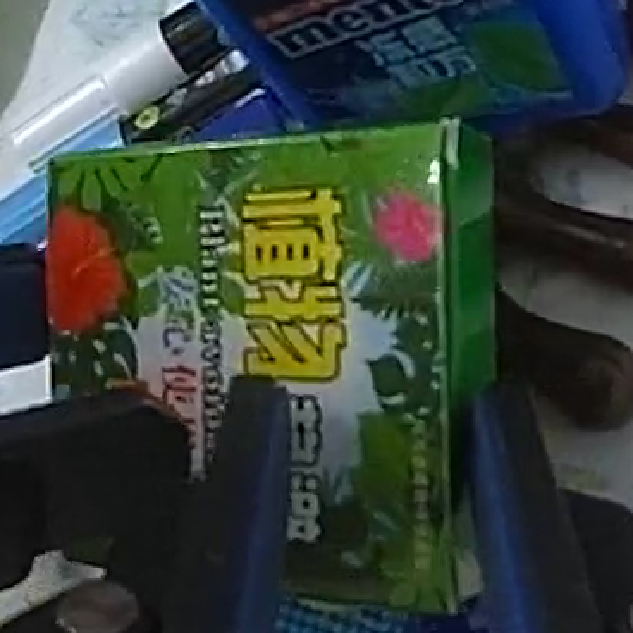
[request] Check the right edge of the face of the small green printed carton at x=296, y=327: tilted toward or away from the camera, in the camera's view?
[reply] toward
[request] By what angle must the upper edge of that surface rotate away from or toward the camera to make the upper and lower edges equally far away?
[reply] turn it away from the camera by 4 degrees
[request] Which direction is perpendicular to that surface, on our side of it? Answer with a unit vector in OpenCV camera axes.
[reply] x=-0.43, y=0.06, z=-0.90
